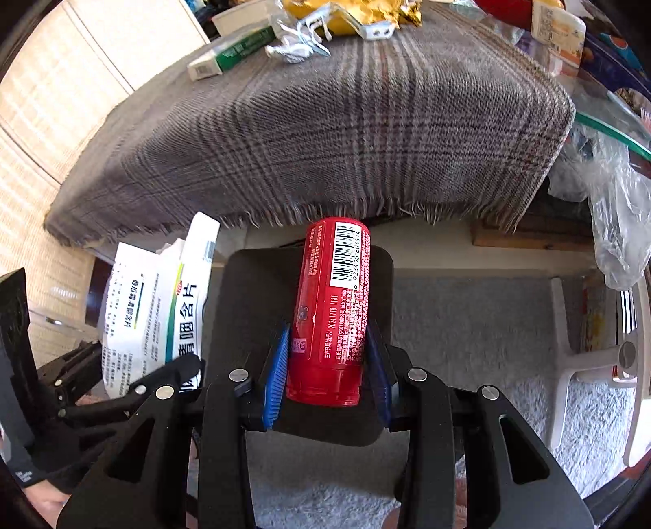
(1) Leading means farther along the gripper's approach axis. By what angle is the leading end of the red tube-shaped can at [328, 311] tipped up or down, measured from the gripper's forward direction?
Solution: Up by 56°
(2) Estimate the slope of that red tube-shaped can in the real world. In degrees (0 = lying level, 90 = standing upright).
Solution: 0°
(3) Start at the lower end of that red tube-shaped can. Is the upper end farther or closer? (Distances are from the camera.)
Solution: Farther
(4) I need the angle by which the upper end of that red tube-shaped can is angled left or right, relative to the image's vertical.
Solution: Right by 4°
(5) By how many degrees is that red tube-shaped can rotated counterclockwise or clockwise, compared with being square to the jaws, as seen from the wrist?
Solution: Clockwise by 5°
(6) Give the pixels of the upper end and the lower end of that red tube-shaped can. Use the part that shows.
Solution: [335, 217] and [322, 405]
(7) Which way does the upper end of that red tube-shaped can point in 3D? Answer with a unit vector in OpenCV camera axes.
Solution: (0.07, -0.94, 0.34)
